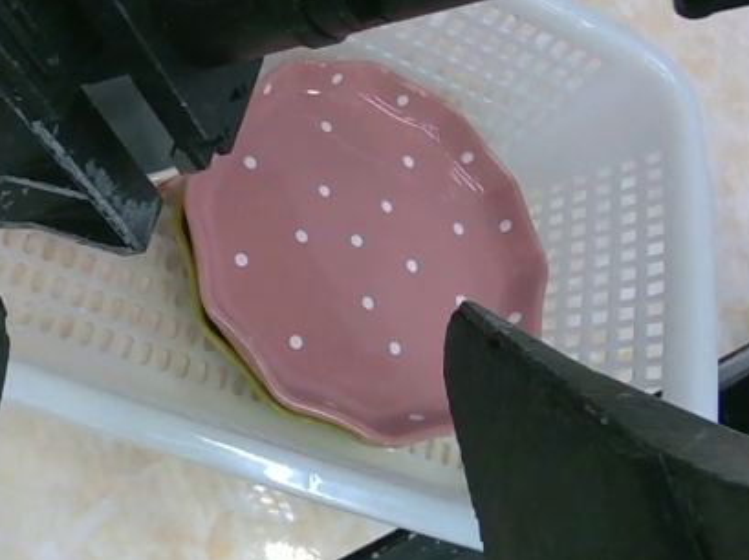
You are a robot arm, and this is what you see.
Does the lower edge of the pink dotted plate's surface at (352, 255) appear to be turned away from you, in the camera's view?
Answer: no
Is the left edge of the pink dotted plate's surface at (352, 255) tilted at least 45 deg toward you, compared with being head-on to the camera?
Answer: no
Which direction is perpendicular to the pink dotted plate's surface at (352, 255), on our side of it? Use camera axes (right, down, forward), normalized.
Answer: x=0.51, y=-0.31, z=-0.80
